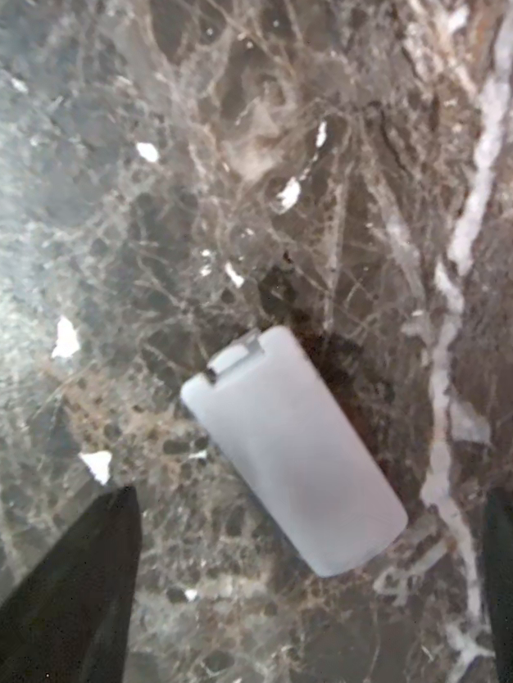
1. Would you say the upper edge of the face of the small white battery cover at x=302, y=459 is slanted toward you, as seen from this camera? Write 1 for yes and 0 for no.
1
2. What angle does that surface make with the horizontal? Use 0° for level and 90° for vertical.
6 degrees.
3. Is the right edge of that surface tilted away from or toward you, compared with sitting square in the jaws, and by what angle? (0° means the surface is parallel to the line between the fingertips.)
8 degrees away.
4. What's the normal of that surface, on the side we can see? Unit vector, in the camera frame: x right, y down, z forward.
(0.07, 0.50, -0.86)
